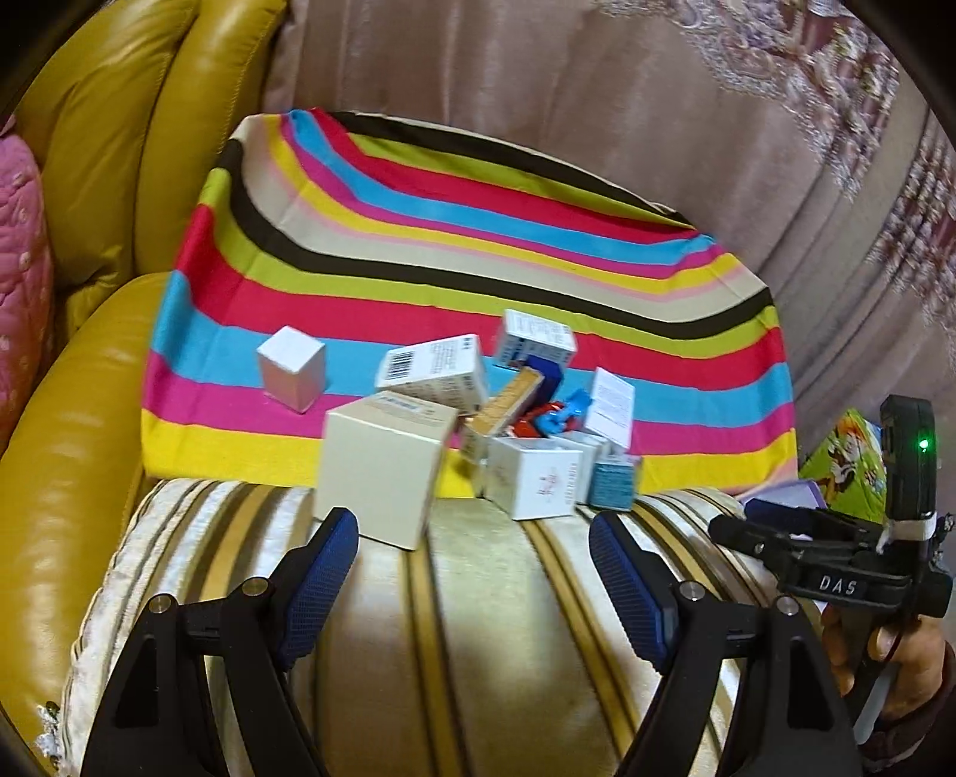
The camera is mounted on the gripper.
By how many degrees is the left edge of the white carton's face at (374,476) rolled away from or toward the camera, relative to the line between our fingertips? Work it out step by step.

Normal (right, down, forward): x=-0.05, y=0.07, z=-1.00
Line between the fingertips: x=1.00, y=0.01, z=0.03
Result: 5° away

